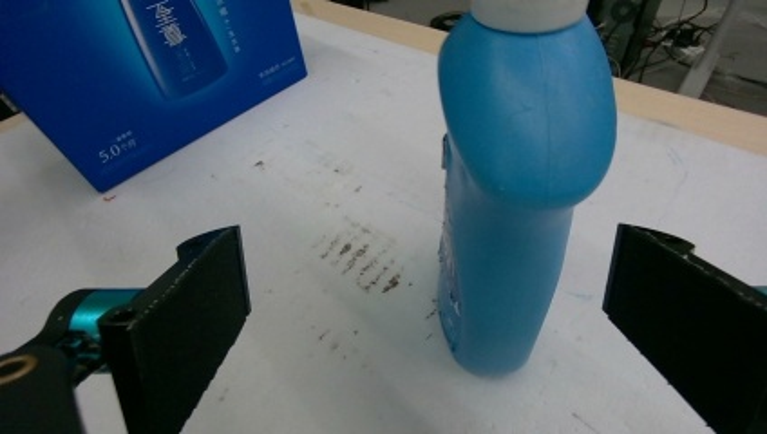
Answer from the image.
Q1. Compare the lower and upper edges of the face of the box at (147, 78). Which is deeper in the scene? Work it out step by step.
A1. Normal (right, down, forward): (0.71, 0.48, -0.52)
Result: Lower.

